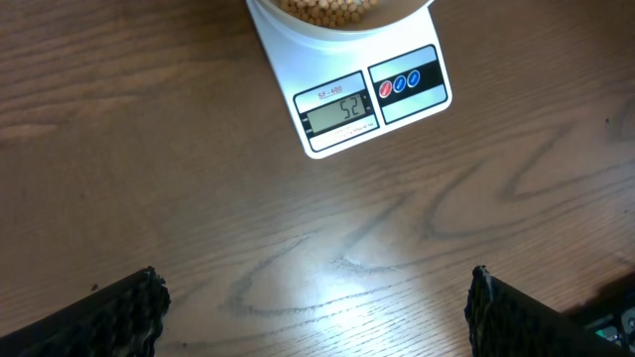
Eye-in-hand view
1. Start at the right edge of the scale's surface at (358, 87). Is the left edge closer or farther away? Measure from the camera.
Closer.
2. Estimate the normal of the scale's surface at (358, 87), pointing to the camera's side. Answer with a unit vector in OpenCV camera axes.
(0.13, 0.15, -0.98)
